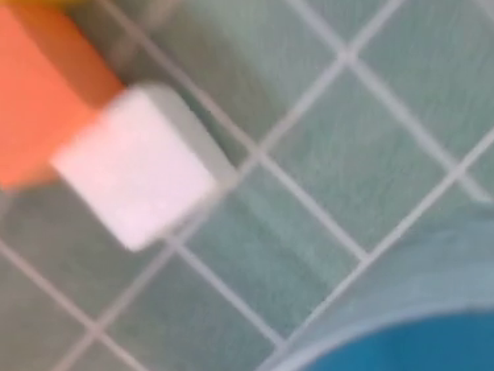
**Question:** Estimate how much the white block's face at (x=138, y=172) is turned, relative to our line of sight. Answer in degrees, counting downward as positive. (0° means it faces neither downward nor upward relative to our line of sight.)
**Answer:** 10

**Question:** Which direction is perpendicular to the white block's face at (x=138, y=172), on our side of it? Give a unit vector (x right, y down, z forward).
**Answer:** [-0.06, 0.19, -0.98]

